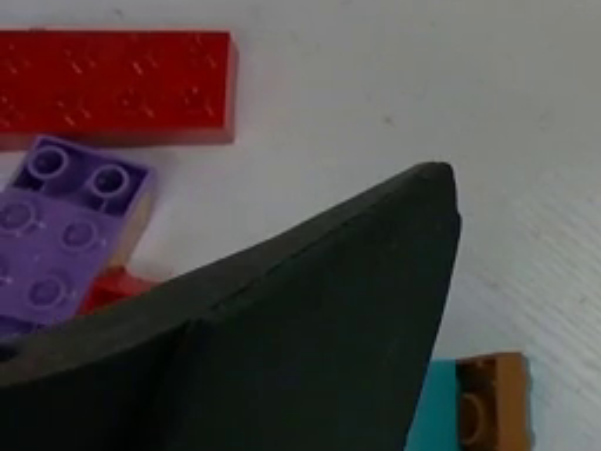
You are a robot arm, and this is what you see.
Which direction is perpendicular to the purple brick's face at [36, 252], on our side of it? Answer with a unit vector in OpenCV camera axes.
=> (-0.13, -0.23, -0.96)
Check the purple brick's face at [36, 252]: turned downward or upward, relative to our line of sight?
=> up
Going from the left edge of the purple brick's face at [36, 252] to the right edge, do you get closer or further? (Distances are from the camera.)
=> closer
